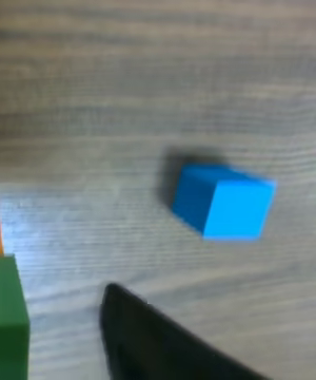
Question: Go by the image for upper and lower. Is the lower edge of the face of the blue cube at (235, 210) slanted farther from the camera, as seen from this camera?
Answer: Yes.

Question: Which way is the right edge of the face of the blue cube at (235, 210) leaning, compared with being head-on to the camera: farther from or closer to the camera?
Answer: Farther from the camera.

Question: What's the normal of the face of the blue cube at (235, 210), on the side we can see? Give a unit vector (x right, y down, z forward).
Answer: (0.44, 0.33, -0.84)

